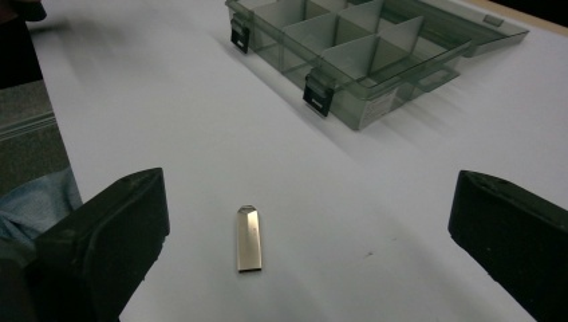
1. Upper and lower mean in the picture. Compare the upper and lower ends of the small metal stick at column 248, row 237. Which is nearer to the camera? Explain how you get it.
Ends: lower column 249, row 271; upper column 247, row 205
Axis, upper to lower (right, down, forward): [0.10, 0.74, -0.67]
Result: lower
